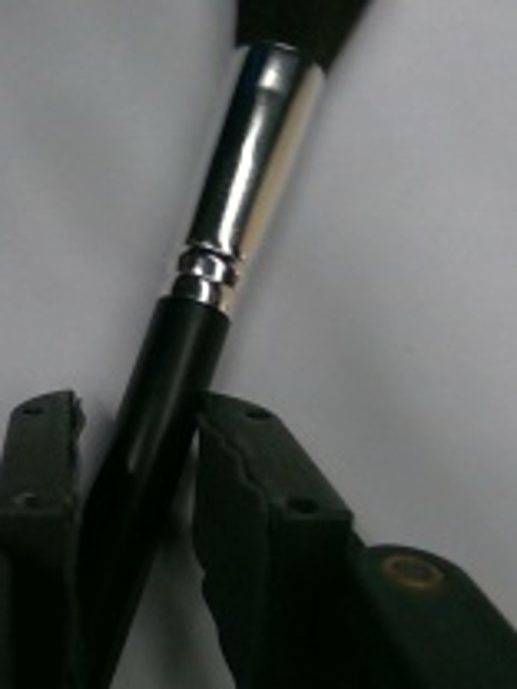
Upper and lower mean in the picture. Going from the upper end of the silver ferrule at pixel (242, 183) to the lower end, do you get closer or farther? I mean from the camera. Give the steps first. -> Ends: lower (198, 304); upper (291, 48)
Axis, upper to lower (right, down, forward): (-0.30, 0.91, -0.29)
Result: Closer.
